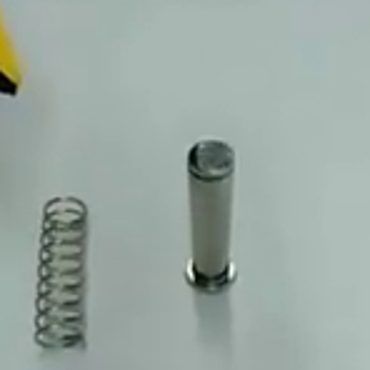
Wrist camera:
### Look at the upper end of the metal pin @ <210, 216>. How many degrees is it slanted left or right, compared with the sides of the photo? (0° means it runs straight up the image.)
0 degrees

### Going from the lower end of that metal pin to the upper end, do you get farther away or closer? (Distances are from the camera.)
Closer

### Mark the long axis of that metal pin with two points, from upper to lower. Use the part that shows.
<210, 141> and <210, 291>

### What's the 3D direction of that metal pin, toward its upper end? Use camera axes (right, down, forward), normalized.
x=-0.04, y=-0.64, z=-0.77

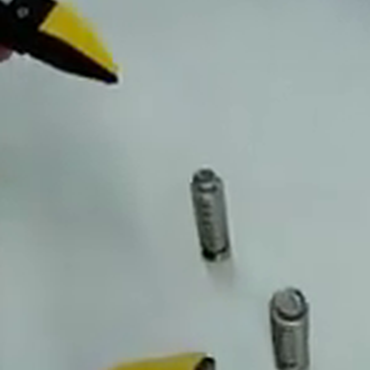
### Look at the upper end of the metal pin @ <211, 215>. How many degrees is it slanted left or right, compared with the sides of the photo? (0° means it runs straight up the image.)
8 degrees left

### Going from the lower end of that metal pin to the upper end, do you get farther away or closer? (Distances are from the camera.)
Closer

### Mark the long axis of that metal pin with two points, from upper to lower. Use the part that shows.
<205, 170> and <217, 260>

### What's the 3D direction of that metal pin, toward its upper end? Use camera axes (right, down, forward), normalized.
x=-0.12, y=-0.74, z=-0.66

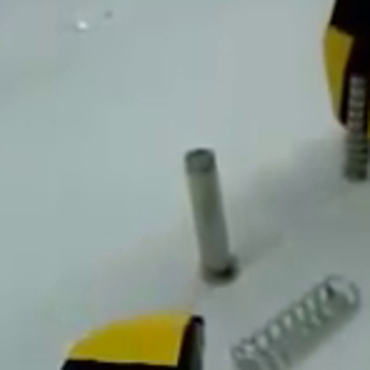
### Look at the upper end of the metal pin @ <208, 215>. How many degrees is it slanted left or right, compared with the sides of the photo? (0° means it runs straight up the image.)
9 degrees left

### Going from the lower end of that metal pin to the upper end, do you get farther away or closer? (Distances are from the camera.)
Closer

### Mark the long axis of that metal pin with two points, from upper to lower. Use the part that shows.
<199, 148> and <220, 281>

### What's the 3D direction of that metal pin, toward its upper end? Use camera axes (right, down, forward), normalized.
x=-0.13, y=-0.78, z=-0.61

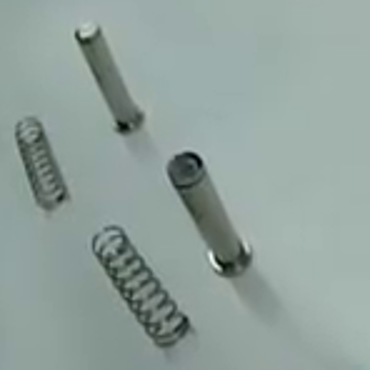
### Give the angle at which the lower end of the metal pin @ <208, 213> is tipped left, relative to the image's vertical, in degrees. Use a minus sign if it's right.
-26

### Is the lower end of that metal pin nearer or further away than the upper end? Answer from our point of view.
Further away

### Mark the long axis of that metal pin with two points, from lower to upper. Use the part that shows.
<238, 272> and <179, 154>

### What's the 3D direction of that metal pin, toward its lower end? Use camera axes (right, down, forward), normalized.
x=0.30, y=0.58, z=0.76

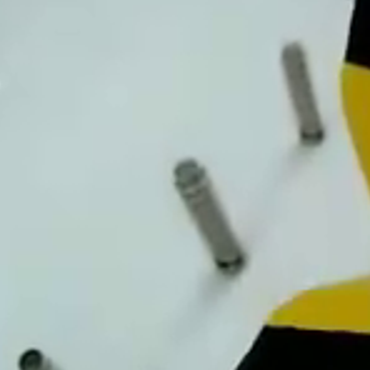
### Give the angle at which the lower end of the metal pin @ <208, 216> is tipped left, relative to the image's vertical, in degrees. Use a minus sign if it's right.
-26

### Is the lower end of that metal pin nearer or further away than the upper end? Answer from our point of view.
Further away

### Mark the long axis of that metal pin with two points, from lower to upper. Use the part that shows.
<236, 271> and <183, 161>

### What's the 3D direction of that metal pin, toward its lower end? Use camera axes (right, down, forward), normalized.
x=0.32, y=0.71, z=0.63

